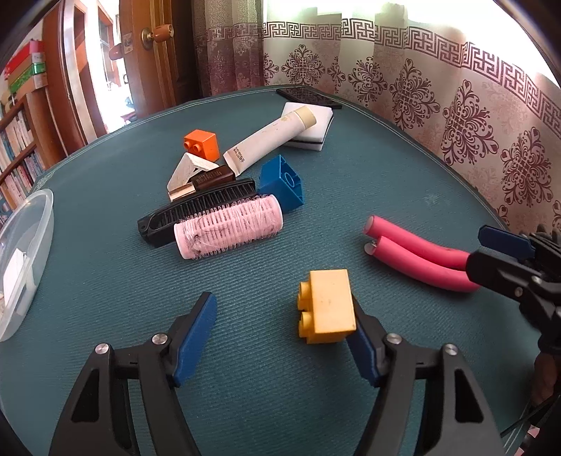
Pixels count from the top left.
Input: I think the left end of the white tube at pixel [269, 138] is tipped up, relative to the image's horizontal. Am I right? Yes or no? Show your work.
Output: Ends: left [228, 166]; right [312, 112]
Result: no
